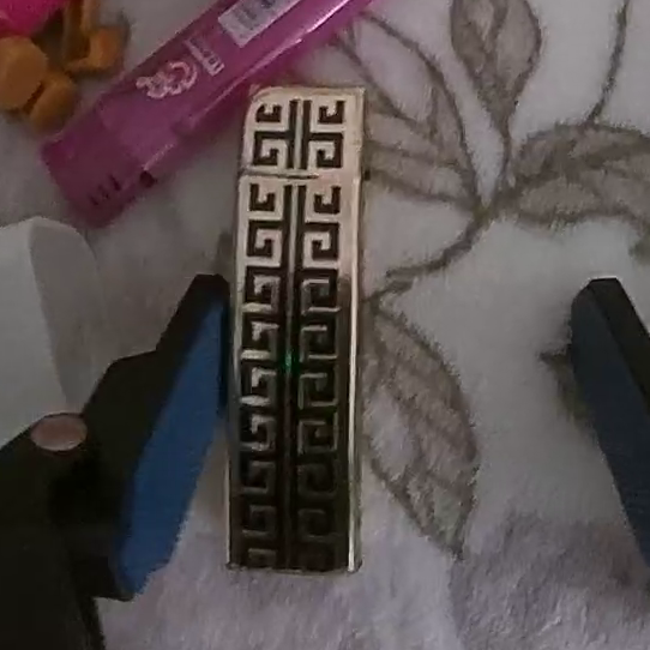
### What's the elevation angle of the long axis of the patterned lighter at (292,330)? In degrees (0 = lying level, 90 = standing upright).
0°

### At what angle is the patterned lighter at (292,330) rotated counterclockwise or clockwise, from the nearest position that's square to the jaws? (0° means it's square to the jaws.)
CW by 1°

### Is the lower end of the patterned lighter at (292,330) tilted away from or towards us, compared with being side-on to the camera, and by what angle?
0°

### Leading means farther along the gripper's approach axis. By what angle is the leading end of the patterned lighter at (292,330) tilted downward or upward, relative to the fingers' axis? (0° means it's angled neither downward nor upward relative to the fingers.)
Up by 57°

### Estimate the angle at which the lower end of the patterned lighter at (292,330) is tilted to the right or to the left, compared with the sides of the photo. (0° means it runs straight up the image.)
Left by 2°

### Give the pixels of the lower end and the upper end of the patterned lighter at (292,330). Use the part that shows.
(287,572) and (304,86)

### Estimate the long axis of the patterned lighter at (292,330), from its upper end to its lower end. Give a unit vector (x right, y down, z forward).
[-0.04, 1.00, -0.01]

